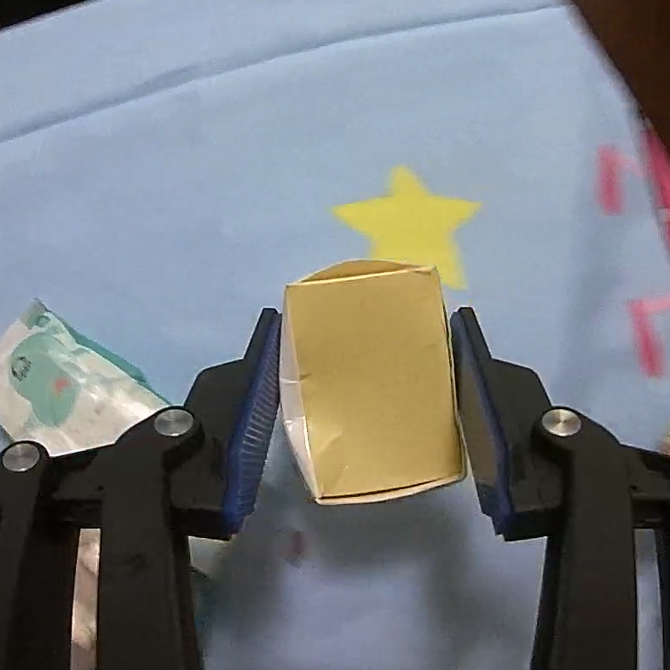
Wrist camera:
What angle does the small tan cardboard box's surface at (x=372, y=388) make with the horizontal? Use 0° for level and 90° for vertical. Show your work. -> Normal (right, down, forward): (-0.04, -0.08, -1.00)
Up: (0.05, -0.17, -0.98)
Result: 7 degrees
